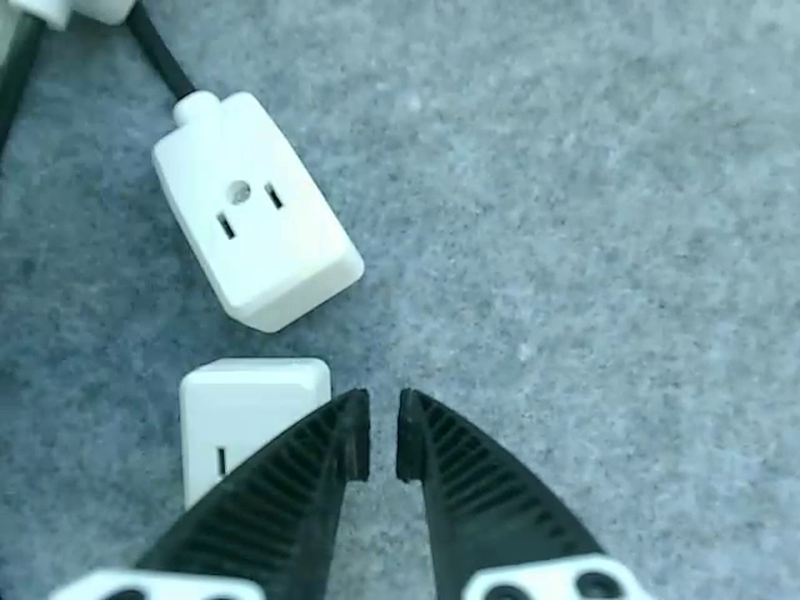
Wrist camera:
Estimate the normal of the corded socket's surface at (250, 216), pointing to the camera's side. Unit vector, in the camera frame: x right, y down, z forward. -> (-0.10, -0.16, -0.98)
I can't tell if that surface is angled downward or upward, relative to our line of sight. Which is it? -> Upward.
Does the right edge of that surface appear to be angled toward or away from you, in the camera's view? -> Toward me.
